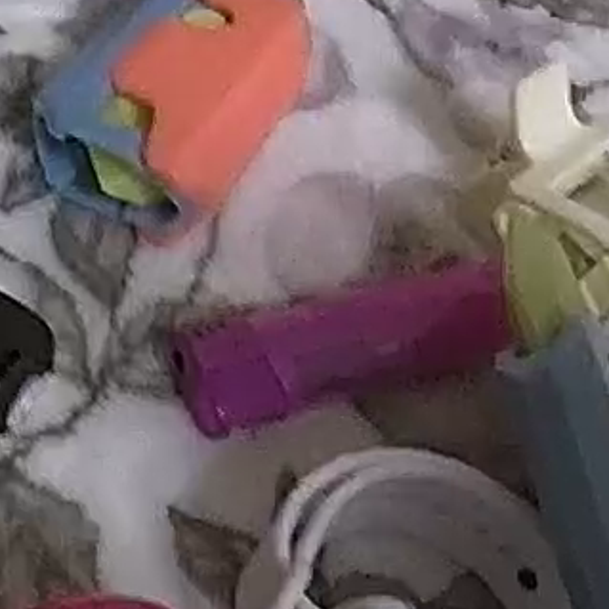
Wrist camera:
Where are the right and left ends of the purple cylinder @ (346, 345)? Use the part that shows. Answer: (515, 300) and (177, 392)
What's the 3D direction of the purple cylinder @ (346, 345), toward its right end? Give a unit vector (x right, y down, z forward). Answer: x=0.83, y=-0.23, z=0.51
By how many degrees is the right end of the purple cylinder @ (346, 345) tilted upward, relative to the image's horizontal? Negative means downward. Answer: 15
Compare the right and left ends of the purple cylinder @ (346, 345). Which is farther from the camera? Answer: Right
